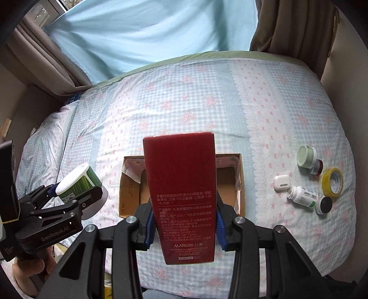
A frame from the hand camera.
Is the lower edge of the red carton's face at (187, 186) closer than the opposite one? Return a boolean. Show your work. Normal (right, down, forward): x=-0.02, y=0.10, z=-0.99
Result: false
